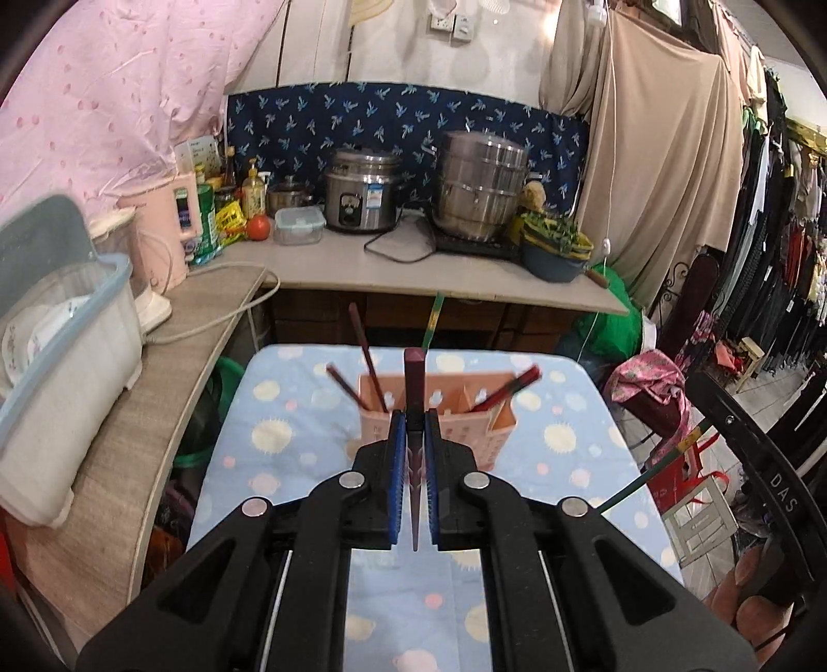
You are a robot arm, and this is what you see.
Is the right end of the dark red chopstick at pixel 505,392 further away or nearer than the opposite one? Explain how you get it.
Ends: right 540,370; left 470,414
Axis, left to right (right, down, forward): [0.55, -0.55, -0.63]
Result: Nearer.

